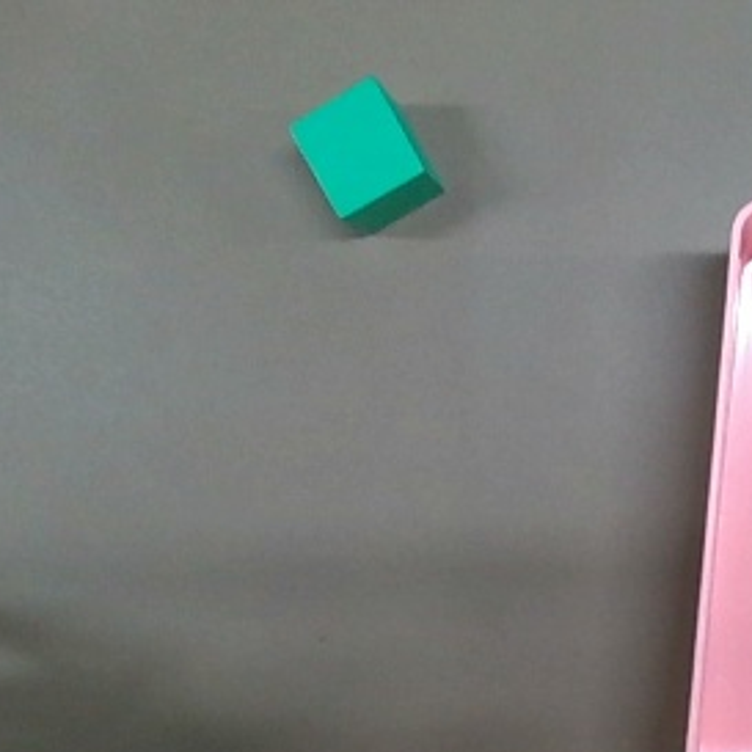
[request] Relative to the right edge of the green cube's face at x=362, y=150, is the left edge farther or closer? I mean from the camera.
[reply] farther
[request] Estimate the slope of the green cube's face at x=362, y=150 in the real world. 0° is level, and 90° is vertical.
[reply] 2 degrees
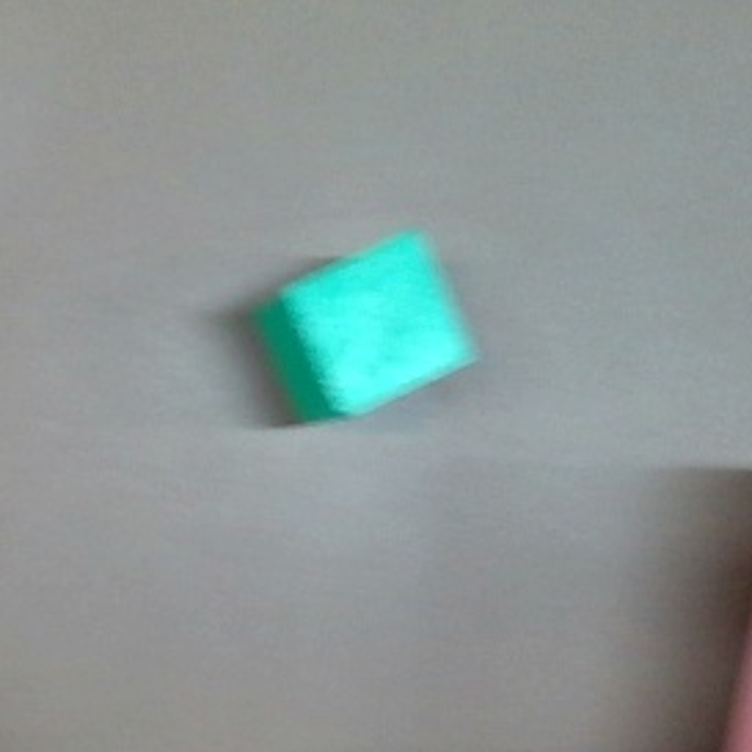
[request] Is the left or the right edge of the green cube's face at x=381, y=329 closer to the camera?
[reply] left
